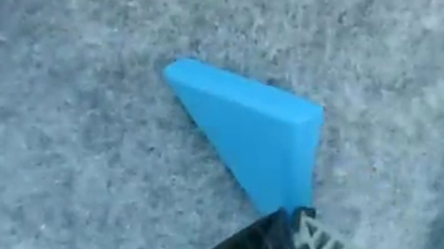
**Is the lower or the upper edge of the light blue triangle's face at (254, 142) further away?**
the lower edge

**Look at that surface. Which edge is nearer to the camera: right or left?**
the right edge

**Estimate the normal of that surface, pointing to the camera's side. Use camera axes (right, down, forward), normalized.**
[-0.55, 0.36, -0.75]

